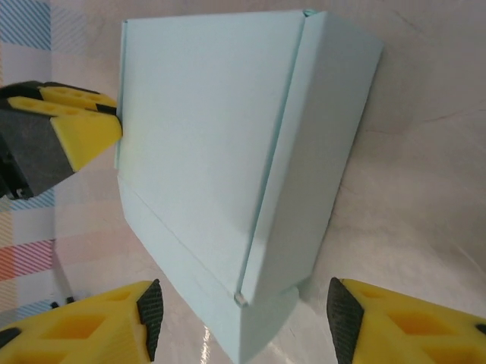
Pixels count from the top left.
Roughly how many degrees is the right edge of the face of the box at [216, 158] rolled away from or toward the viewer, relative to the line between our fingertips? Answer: toward by 49°
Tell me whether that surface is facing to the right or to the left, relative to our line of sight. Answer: left
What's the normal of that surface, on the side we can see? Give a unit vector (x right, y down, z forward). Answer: (-0.76, 0.07, -0.65)
